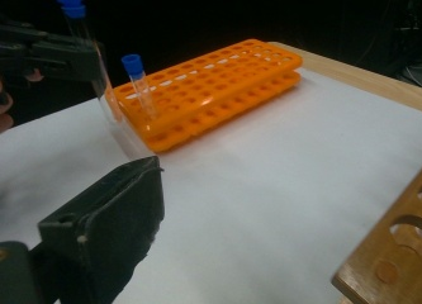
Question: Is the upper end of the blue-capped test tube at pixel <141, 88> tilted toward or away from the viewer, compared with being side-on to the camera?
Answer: Toward.

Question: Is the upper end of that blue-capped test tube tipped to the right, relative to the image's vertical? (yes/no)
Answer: No.

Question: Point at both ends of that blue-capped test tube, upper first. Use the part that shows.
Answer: <129, 54> and <153, 119>

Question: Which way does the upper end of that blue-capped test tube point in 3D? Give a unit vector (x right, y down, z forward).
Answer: (-0.13, -0.69, -0.71)

